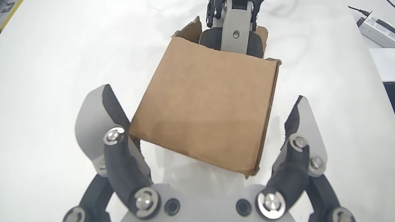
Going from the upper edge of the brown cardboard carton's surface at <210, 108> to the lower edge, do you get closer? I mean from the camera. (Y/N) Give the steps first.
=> Normal (right, down, forward): (-0.09, -0.23, -0.97)
Result: Y
